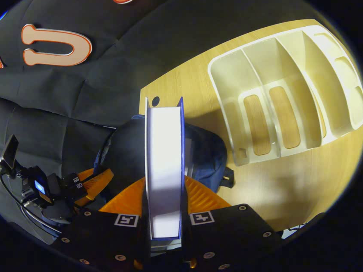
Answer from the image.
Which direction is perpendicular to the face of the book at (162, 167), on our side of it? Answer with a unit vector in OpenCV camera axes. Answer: (0.17, -0.04, -0.99)
